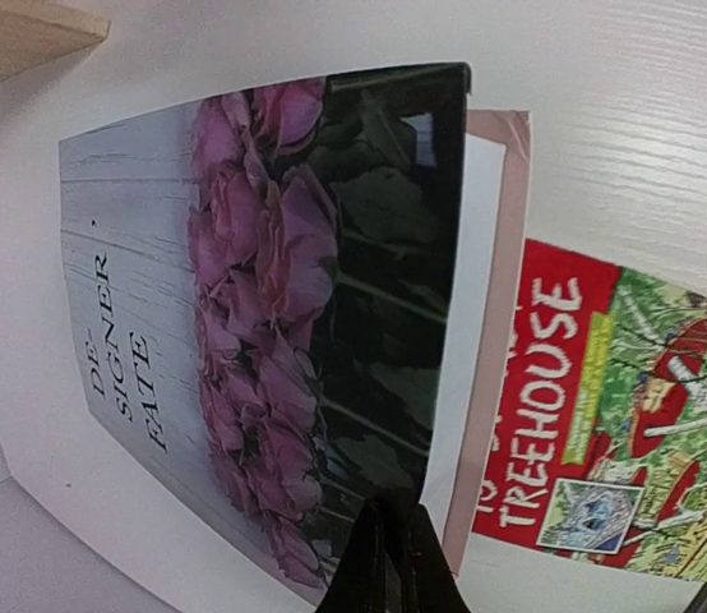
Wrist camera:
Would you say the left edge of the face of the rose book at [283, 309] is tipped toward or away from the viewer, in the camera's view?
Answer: away from the viewer
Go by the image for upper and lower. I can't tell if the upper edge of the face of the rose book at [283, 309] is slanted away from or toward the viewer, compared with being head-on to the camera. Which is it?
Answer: toward the viewer
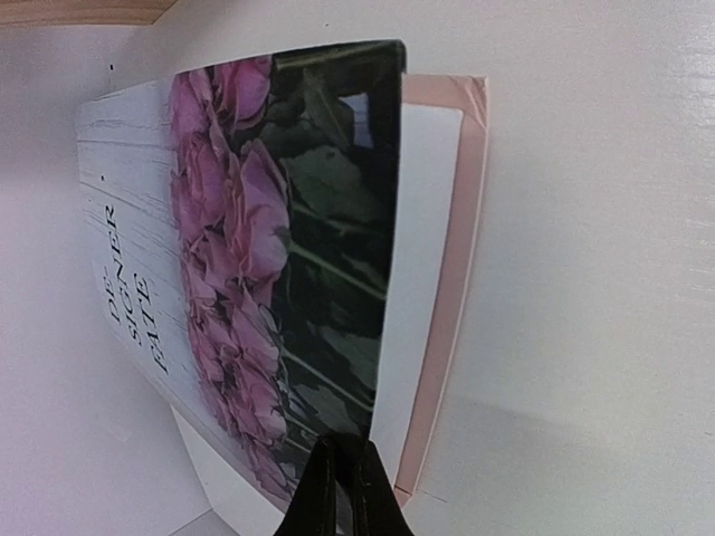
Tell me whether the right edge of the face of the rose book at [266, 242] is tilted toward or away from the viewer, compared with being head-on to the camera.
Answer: toward the viewer
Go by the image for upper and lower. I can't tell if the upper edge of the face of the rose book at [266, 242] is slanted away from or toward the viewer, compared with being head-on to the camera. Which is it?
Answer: toward the viewer
